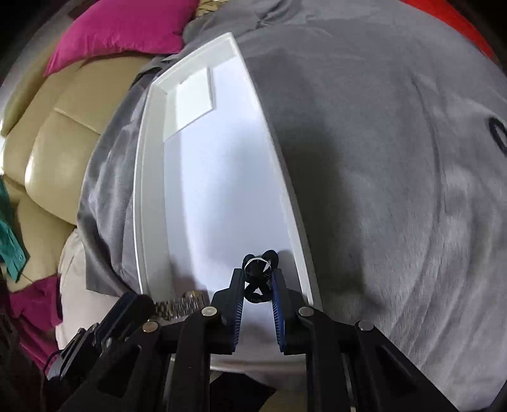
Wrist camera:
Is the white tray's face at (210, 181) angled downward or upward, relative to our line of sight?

Upward

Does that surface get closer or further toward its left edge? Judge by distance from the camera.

Further

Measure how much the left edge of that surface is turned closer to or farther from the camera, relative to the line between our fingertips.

24 deg farther from the camera

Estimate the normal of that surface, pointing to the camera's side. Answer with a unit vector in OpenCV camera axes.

x=-0.42, y=-0.20, z=-0.89

